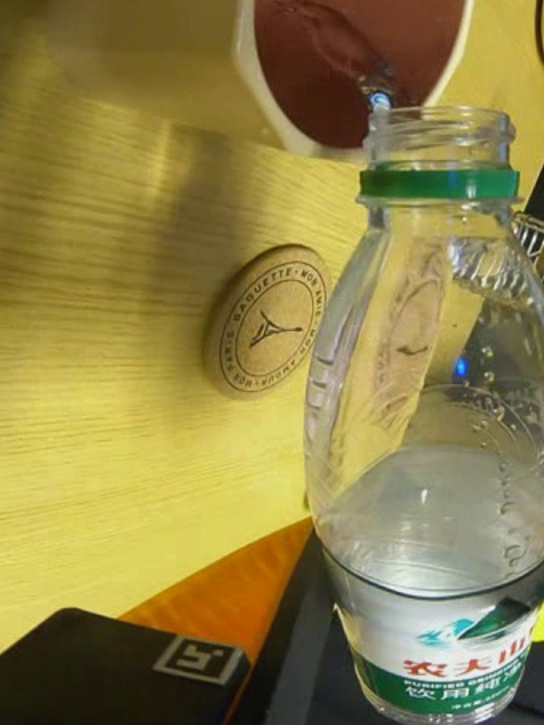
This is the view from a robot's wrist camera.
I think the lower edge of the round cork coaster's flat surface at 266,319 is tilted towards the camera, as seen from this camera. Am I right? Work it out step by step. Normal (right, down, forward): [0.70, 0.23, -0.68]
Result: No.
